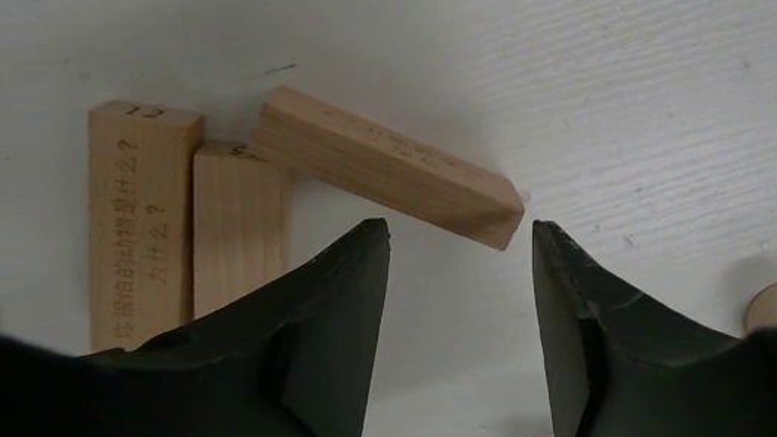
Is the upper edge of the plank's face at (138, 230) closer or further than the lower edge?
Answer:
closer
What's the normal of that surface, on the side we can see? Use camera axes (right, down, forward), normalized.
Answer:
[-0.03, 0.41, -0.91]
